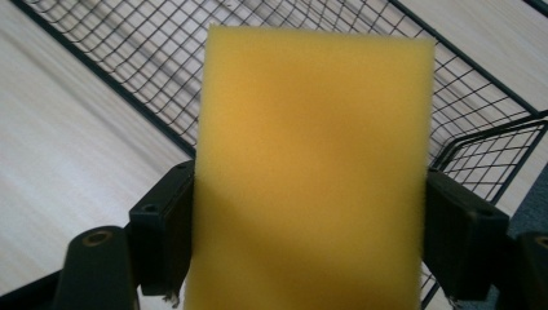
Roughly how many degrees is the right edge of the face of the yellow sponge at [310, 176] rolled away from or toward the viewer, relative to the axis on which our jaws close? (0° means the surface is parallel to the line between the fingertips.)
0°
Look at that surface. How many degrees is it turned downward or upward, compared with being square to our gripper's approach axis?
18° up
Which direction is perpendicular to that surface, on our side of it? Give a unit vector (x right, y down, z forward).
[0.00, 0.00, -1.00]
